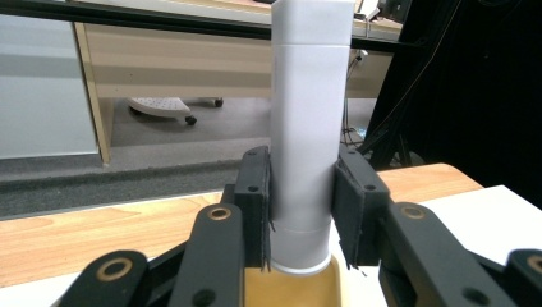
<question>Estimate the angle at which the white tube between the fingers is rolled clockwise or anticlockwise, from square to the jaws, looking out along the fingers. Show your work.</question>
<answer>Ends: lower (x=297, y=274); upper (x=313, y=0)
Axis, upper to lower (right, down, forward): (-0.02, 0.95, 0.30)
Fingers: (0.00, -0.30, 0.95)
Result: 1° clockwise.</answer>
